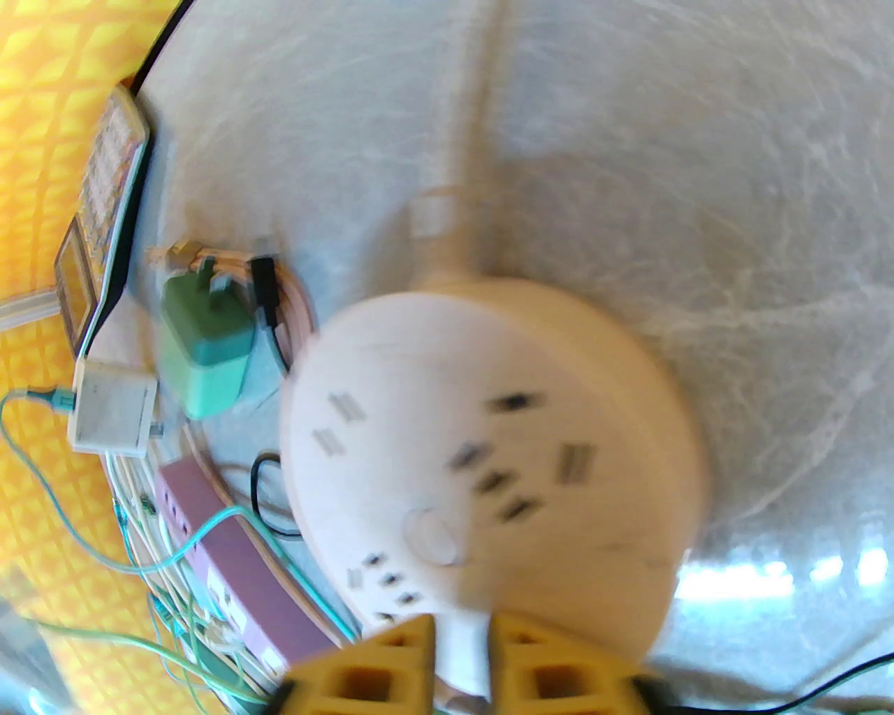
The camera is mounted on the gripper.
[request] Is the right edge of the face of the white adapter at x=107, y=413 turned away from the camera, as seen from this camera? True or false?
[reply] True.
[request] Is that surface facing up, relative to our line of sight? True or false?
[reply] False.
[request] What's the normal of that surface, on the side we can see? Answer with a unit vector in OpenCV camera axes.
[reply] (0.84, 0.19, -0.52)
